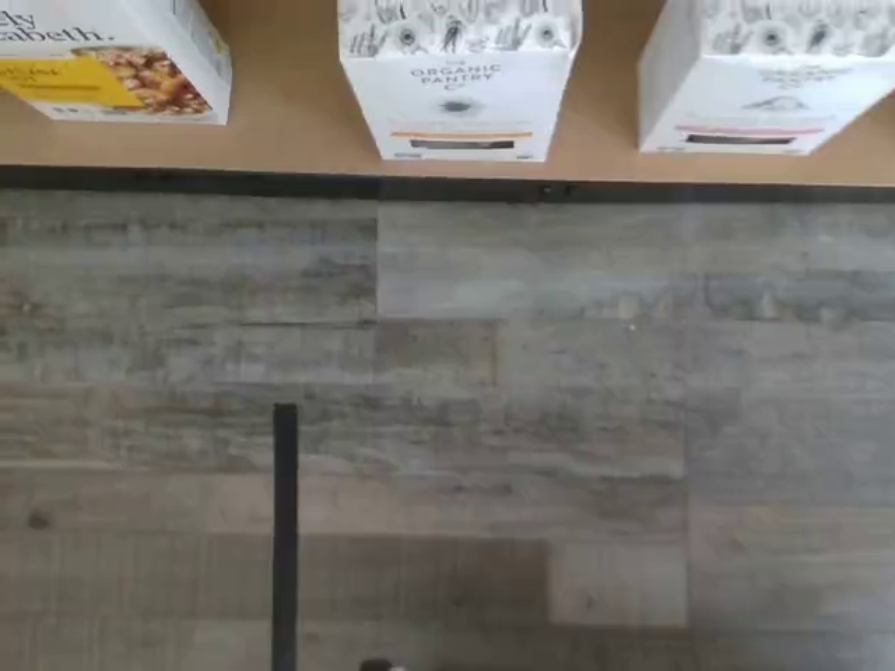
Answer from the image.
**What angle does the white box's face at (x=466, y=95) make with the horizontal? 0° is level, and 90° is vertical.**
89 degrees

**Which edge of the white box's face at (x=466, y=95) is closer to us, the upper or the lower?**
the upper edge

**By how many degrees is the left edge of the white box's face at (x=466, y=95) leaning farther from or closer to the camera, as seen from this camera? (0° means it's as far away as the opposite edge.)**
3 degrees closer to the camera

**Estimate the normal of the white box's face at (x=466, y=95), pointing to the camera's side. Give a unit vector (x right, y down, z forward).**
(0.01, 0.99, -0.10)

